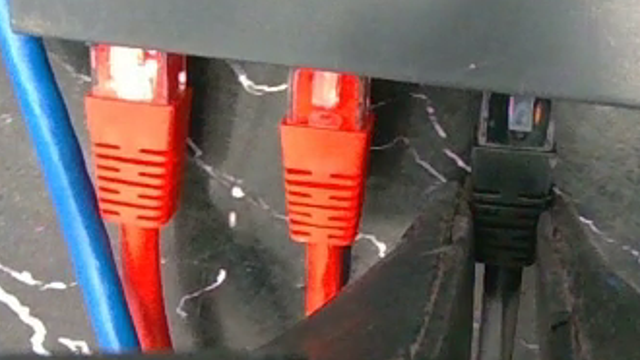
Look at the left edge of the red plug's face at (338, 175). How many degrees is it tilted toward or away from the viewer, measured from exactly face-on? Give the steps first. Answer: Normal (right, down, forward): (-0.13, 0.51, -0.85)
Result: 8 deg away
